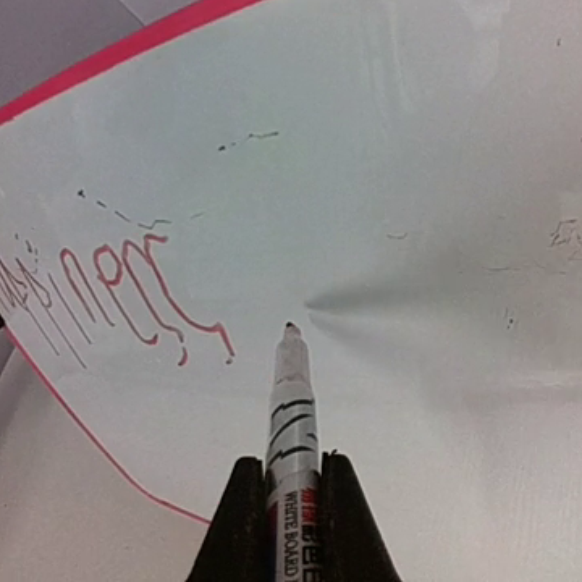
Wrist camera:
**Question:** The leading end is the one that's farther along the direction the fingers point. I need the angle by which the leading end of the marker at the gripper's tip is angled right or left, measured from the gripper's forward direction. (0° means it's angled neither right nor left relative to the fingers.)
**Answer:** 1 degree left

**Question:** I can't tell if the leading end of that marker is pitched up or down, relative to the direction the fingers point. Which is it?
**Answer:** down

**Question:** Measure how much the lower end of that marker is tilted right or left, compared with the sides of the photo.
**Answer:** 1 degree right

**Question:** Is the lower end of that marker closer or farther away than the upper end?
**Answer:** closer

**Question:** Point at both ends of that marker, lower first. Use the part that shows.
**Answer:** x=295, y=581 and x=289, y=324

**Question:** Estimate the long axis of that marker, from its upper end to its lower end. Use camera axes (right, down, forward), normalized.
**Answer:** x=0.01, y=0.35, z=-0.94

